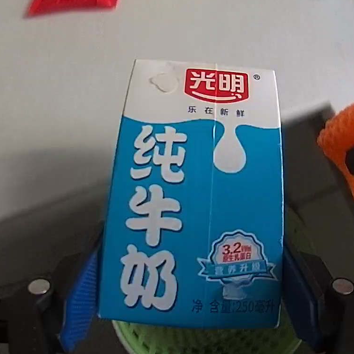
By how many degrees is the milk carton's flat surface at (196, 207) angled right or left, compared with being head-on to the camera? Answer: 3° right
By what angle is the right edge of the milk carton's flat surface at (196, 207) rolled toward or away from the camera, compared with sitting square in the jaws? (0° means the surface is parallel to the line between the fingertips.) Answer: 1° away
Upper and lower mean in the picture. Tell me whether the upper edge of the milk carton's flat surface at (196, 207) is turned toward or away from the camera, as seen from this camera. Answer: Away
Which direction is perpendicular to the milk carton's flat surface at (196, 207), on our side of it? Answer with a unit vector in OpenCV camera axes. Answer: x=0.00, y=-0.28, z=-0.96
